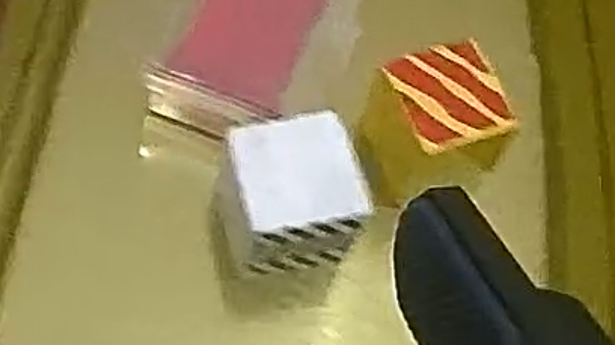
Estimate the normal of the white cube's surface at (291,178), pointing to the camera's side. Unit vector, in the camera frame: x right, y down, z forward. (0.16, -0.45, -0.88)
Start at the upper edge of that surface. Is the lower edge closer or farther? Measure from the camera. closer
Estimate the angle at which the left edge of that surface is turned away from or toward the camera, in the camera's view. 9 degrees toward
